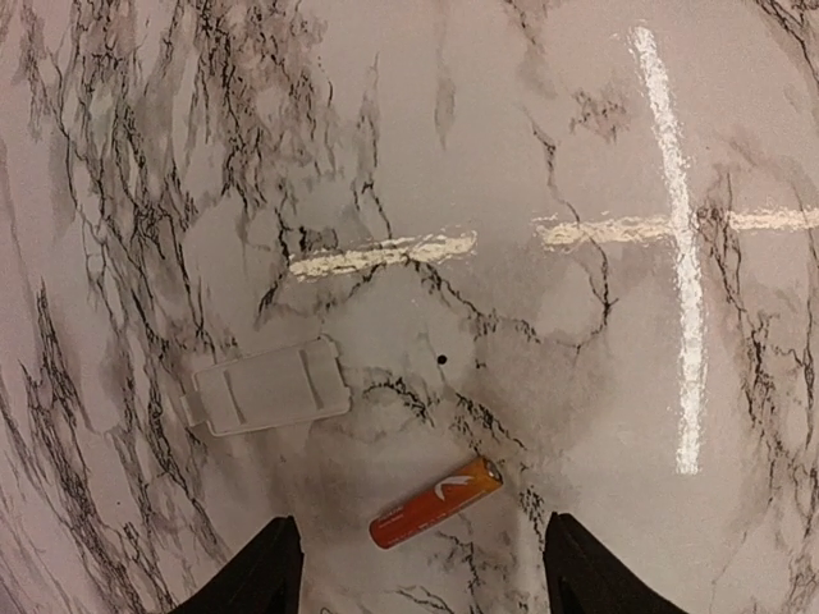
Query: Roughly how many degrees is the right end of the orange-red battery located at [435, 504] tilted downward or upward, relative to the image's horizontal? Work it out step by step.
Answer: Ends: right [496, 467]; left [372, 538]
Result: 30 deg upward
